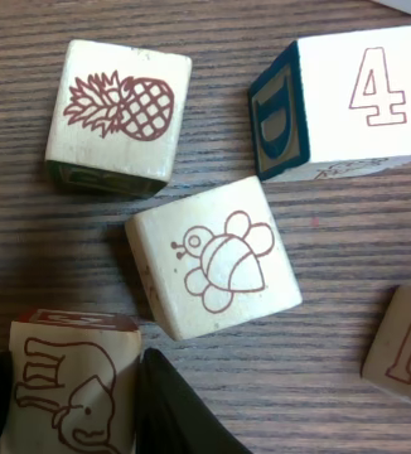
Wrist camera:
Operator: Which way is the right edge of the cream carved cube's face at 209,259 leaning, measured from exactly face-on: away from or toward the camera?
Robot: Away.
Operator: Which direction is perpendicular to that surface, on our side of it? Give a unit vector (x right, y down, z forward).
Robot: (0.25, -0.08, -0.96)
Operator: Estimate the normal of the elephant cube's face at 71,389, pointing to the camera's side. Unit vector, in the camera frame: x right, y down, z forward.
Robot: (0.23, -0.06, -0.97)
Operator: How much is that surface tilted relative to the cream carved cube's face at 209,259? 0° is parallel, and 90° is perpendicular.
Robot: 2°.
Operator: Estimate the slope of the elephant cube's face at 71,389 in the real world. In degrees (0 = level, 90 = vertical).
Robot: 2°.
